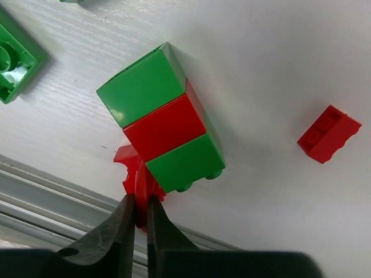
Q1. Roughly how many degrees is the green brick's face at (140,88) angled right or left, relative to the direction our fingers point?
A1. 7 degrees left

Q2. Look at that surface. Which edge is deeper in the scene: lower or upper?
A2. lower

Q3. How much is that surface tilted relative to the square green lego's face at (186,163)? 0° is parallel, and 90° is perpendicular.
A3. 1 degree

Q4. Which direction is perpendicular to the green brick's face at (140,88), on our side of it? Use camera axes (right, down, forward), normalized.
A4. [-0.01, 0.38, -0.93]

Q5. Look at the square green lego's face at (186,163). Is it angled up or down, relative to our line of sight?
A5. down

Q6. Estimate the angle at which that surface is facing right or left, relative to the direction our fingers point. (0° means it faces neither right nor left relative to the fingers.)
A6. 6 degrees left

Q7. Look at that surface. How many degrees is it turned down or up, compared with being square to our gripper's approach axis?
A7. 21 degrees up

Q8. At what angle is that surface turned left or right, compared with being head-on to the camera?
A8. 0 degrees

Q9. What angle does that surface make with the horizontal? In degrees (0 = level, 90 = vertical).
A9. 1 degree

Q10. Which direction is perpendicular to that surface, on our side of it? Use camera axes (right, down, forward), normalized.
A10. [0.00, 0.39, -0.92]

